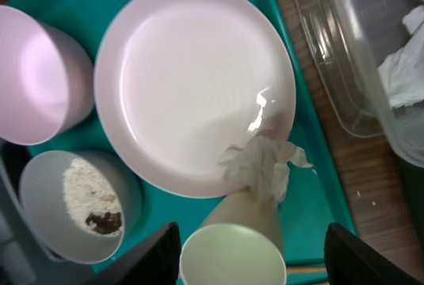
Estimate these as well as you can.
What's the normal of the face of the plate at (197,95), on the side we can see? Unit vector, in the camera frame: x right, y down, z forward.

[-0.34, 0.24, -0.91]

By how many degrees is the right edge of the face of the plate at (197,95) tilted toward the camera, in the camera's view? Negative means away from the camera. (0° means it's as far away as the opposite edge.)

23

